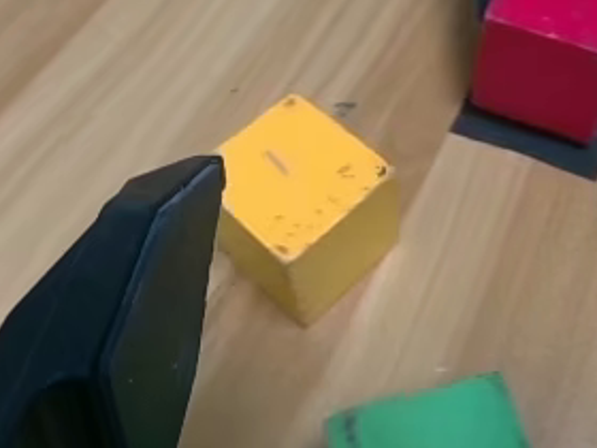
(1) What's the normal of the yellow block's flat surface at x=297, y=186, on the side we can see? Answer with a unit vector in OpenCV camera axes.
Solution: [-0.11, -0.53, -0.84]
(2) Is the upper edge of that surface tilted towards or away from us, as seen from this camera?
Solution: Away
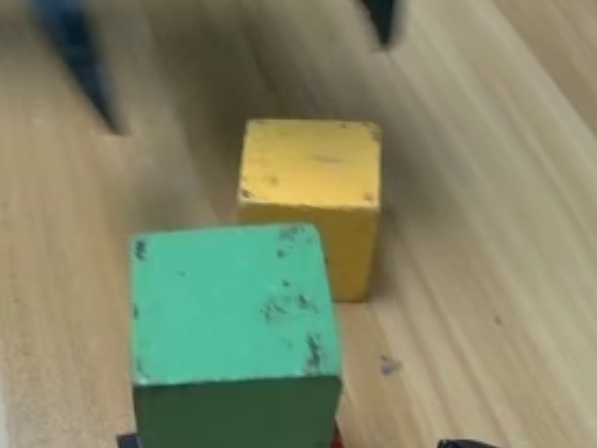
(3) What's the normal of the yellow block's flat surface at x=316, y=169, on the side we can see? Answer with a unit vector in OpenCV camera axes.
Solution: [0.07, -0.72, -0.69]
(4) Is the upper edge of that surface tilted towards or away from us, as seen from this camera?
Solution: Away
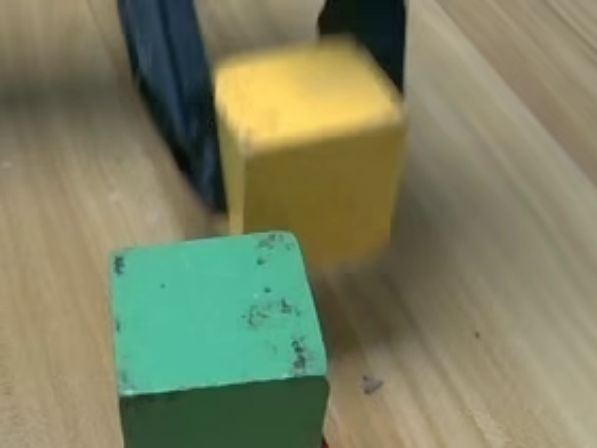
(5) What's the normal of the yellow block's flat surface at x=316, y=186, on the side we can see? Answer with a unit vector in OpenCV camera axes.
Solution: [0.27, 0.59, -0.76]
